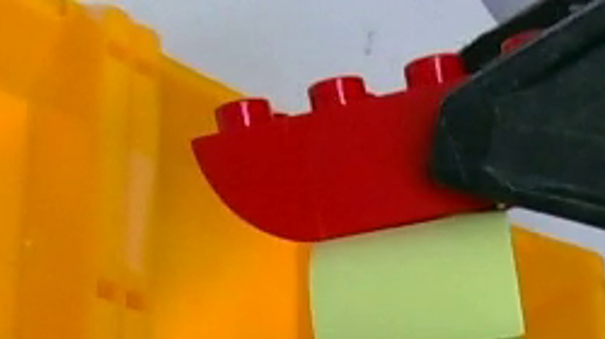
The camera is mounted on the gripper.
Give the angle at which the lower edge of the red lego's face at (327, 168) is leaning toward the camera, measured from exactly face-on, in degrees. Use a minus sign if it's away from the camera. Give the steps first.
Normal (right, down, forward): [-0.25, -0.05, -0.97]
Result: 3
